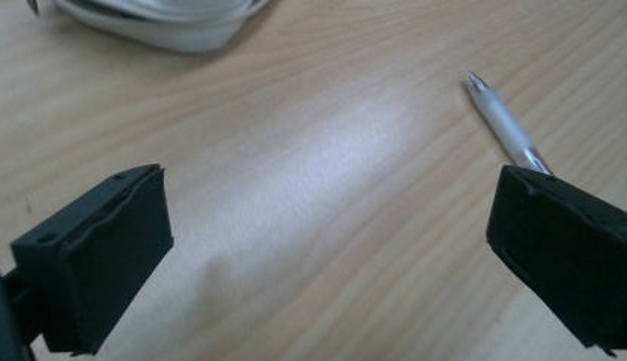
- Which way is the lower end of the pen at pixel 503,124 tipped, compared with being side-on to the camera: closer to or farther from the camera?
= Closer
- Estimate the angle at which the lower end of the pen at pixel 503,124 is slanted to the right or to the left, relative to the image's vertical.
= Right by 36°
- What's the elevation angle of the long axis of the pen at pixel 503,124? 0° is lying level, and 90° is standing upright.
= 0°
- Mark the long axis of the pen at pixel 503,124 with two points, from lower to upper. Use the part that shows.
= 542,178 and 467,73
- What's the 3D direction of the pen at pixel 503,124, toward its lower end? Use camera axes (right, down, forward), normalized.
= (0.38, 0.86, -0.33)
